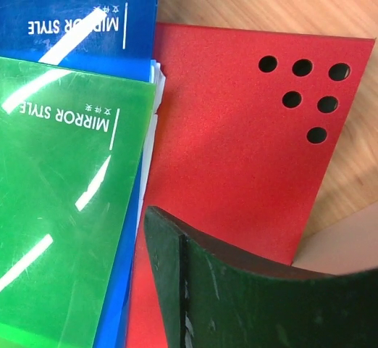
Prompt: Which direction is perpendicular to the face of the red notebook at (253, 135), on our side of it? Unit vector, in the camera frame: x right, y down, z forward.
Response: (0.03, 0.20, -0.98)

